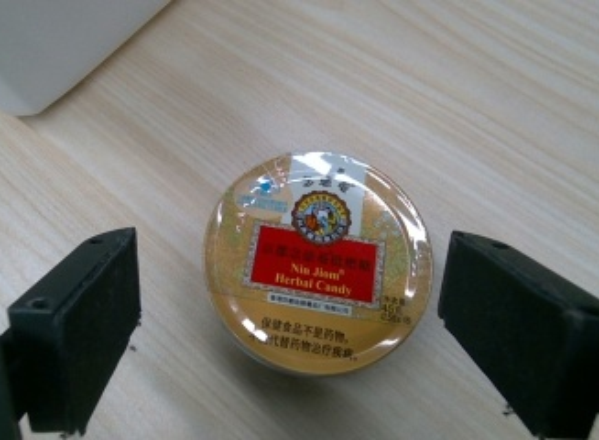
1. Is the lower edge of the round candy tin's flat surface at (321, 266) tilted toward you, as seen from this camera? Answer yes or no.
Yes.
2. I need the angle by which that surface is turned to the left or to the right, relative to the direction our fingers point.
1 deg to the left.
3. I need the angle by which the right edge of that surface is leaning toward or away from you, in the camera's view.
10 deg away from me.
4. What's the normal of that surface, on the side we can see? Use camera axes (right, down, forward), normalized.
(0.11, -0.32, -0.94)
